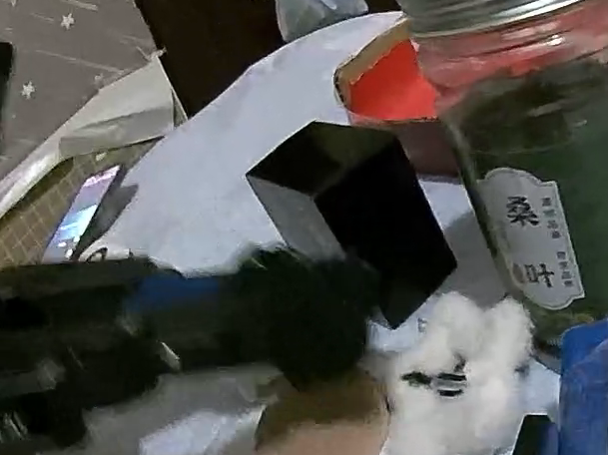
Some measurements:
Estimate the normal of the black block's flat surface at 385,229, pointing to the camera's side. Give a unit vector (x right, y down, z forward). x=0.42, y=0.21, z=-0.89
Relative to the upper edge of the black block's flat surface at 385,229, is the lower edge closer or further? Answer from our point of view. further
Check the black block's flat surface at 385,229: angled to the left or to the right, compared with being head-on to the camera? right
